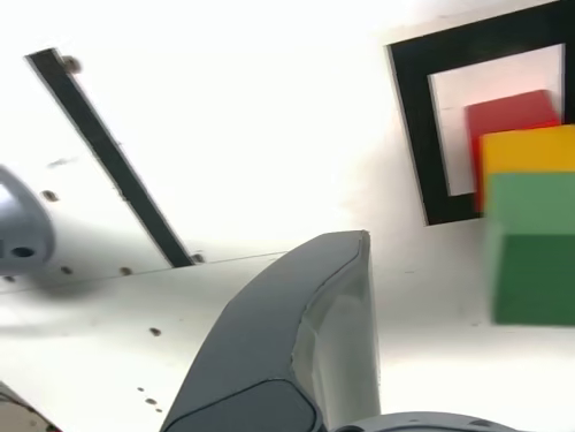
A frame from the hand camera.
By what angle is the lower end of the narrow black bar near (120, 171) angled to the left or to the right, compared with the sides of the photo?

34 degrees to the right.

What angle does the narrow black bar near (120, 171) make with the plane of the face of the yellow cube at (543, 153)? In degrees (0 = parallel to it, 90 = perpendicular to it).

85 degrees.

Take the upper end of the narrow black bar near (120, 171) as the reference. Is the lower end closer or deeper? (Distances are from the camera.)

Deeper.

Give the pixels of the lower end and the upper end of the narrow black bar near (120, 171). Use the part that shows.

(184, 268) and (39, 51)

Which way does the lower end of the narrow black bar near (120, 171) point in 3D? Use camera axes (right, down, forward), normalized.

x=0.36, y=0.82, z=0.44

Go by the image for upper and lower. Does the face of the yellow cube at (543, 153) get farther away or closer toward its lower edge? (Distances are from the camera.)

Closer.

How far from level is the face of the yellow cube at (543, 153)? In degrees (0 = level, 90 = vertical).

89 degrees.

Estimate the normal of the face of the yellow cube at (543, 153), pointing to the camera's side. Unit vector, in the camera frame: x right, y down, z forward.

x=-0.27, y=-0.85, z=-0.46

